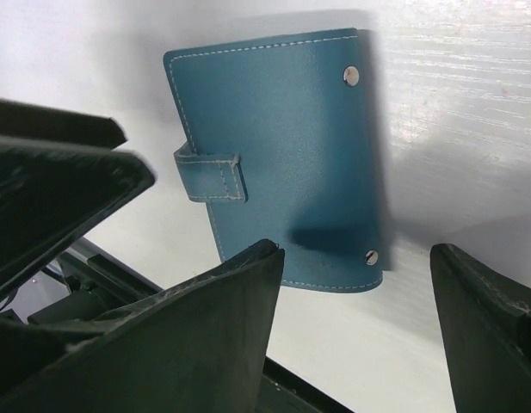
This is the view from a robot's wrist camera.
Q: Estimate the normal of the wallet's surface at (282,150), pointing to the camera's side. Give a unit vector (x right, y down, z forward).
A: [-0.49, 0.42, -0.76]
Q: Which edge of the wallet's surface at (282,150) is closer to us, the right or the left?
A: Right.
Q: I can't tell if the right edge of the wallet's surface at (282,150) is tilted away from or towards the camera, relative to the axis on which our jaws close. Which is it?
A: Towards.
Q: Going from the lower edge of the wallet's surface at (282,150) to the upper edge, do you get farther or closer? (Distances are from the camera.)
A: Closer.
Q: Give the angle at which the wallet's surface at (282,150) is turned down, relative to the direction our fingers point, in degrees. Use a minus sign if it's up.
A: -24
